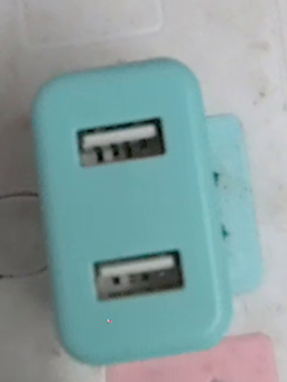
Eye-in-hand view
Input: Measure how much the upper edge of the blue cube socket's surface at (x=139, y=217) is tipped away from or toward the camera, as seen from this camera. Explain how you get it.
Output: Normal (right, down, forward): [0.02, -0.04, -1.00]
Result: 0°
